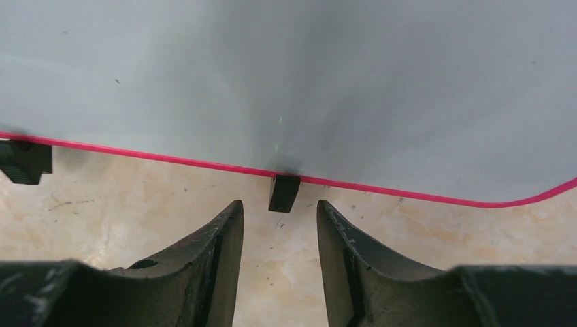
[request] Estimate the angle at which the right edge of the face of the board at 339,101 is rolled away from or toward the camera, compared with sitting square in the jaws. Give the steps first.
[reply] Normal (right, down, forward): (0.01, 0.30, -0.95)
Line between the fingertips: (1.00, 0.01, 0.01)
Result: 0°
